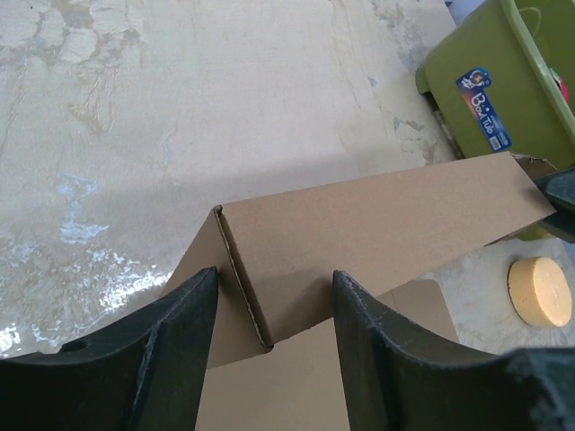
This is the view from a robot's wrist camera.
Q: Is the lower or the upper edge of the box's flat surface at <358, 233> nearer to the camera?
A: lower
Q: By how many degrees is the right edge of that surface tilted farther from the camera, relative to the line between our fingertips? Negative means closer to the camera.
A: 23
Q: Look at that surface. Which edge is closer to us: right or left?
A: left
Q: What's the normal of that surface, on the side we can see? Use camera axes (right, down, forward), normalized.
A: [0.39, -0.47, -0.79]
